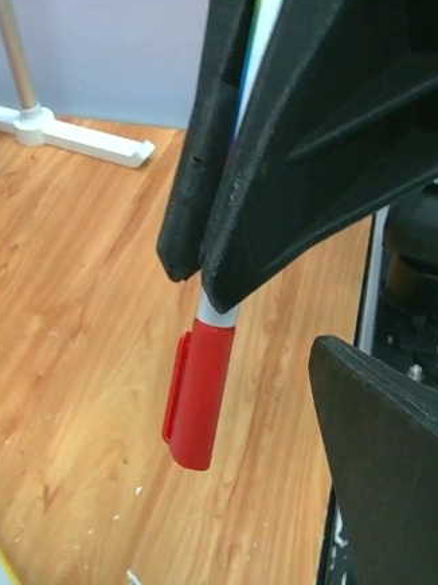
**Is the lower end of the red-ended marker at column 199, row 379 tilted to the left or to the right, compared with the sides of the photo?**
to the left

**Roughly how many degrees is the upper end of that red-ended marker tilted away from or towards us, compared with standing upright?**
away from us by 27 deg

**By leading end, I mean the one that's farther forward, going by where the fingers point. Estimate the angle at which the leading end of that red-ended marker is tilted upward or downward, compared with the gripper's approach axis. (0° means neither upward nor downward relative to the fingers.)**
upward by 60 deg

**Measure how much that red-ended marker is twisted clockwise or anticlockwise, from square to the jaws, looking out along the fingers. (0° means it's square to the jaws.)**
clockwise by 8 deg

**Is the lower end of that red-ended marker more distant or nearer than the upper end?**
more distant

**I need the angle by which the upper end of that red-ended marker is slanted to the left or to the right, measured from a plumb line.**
to the right by 13 deg

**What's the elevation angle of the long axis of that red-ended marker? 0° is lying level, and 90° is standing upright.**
61 deg

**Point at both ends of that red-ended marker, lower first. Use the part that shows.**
column 182, row 467 and column 216, row 295

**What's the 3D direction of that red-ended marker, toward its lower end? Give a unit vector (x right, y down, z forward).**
(-0.18, 0.92, 0.35)

